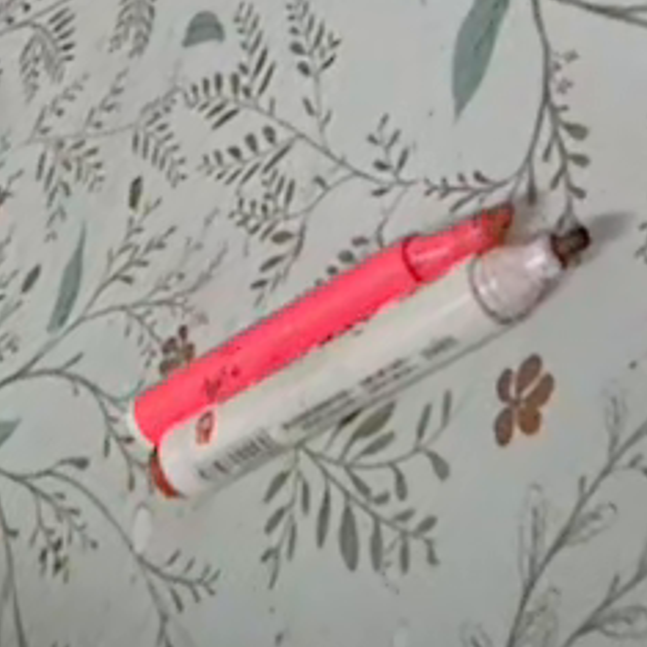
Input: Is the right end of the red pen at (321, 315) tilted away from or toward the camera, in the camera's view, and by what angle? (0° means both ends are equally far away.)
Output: toward by 39°
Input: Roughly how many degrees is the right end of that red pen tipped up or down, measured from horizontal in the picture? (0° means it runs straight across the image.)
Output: up by 29°
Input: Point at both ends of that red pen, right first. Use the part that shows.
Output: (510, 210) and (131, 420)
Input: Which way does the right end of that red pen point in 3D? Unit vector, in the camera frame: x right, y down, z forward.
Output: [0.69, -0.36, -0.63]
